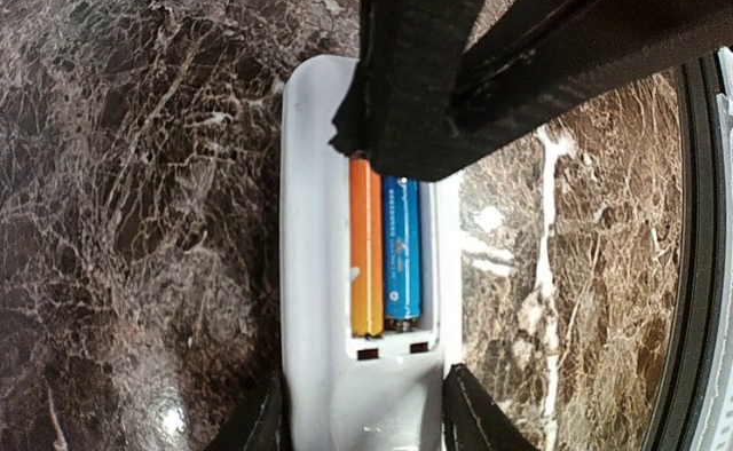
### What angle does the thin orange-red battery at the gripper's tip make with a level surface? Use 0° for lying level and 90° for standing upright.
1 degree.

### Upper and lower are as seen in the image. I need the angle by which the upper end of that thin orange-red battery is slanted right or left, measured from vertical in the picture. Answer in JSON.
{"direction": "left", "degrees": 1}

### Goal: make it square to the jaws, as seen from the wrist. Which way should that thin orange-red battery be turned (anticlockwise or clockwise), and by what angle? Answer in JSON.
{"turn": "none", "degrees": 0}

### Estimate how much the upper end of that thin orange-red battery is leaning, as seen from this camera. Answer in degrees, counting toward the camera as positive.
-2

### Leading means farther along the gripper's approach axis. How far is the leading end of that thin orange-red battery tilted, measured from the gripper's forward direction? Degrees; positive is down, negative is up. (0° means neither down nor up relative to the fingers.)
-54

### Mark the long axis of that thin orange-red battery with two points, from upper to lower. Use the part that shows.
[363, 159] and [368, 336]

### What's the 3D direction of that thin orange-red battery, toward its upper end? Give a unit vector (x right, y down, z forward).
x=-0.03, y=-0.99, z=0.10

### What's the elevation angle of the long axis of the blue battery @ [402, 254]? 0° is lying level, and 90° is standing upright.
1 degree.

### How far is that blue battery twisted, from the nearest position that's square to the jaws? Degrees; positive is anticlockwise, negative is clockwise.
0

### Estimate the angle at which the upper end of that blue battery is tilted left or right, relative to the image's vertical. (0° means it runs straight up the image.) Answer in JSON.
{"direction": "left", "degrees": 1}

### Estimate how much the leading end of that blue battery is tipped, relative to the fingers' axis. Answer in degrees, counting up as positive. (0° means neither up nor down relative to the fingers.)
56

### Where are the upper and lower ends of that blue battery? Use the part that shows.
[400, 177] and [403, 330]

